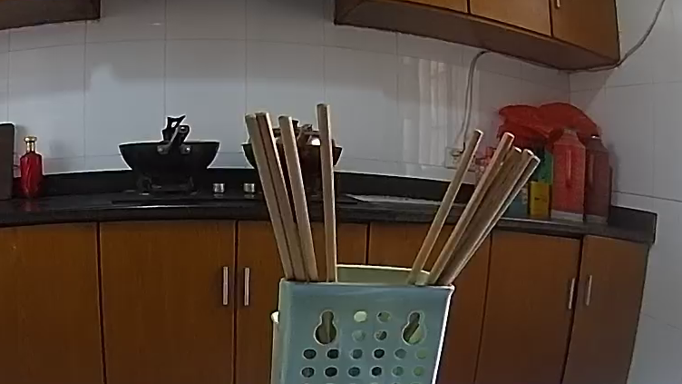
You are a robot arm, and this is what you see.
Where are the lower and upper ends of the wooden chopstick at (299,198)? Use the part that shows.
(313,281) and (283,115)

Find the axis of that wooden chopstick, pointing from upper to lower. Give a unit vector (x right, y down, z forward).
[0.10, 0.88, 0.47]

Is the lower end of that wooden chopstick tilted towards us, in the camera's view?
No

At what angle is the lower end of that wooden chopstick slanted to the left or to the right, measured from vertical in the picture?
10 deg right

